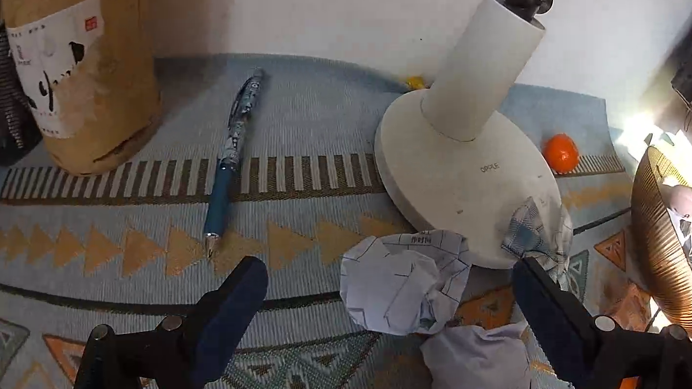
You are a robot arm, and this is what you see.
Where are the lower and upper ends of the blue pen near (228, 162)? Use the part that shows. (211, 258) and (256, 68)
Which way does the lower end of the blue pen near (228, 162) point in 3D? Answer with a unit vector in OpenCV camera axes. x=0.05, y=0.84, z=-0.54
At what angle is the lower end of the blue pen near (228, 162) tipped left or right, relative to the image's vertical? left by 13°
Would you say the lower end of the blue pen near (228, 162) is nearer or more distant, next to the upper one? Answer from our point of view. nearer
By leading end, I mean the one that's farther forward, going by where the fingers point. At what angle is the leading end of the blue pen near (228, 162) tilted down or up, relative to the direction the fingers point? up by 38°
